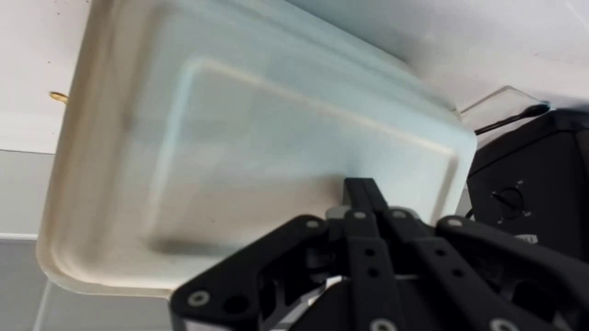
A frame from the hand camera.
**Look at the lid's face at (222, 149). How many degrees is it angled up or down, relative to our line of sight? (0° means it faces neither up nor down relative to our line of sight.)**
10° down

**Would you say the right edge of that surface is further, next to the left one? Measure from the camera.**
yes

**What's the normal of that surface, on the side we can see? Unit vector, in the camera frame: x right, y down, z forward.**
(0.41, 0.21, -0.89)

